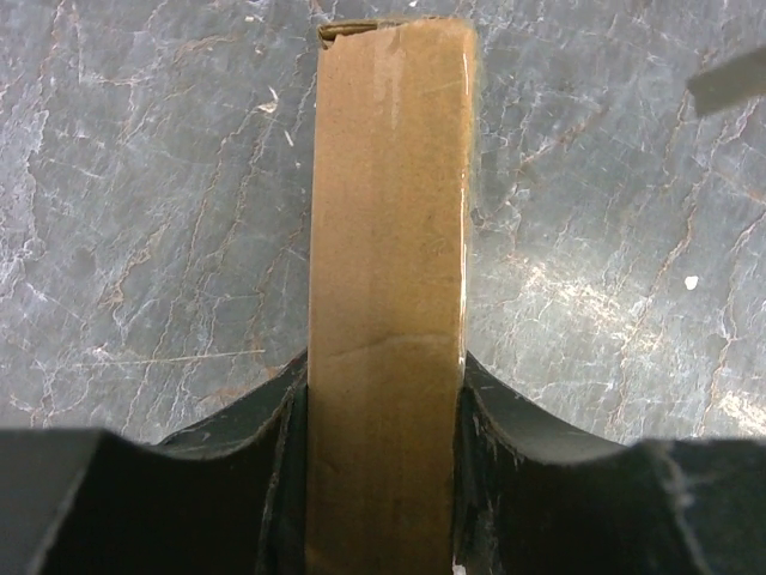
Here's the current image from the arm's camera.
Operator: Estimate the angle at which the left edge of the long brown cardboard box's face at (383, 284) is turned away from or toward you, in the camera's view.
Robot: 6 deg away
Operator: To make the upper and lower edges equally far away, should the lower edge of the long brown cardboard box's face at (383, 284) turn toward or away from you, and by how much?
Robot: turn it 2 deg toward me
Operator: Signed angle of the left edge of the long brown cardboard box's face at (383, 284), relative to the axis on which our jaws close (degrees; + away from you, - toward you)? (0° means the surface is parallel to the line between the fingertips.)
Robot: 5
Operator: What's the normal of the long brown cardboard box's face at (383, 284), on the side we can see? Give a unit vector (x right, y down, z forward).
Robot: (-0.11, 0.04, -0.99)
